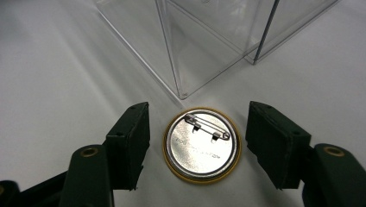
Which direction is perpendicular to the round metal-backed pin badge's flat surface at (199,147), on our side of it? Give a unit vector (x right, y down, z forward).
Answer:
(-0.12, -0.48, -0.87)
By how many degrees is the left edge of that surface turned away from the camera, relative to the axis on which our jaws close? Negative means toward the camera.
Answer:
7
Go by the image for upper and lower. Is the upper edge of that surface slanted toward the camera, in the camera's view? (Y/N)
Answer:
N
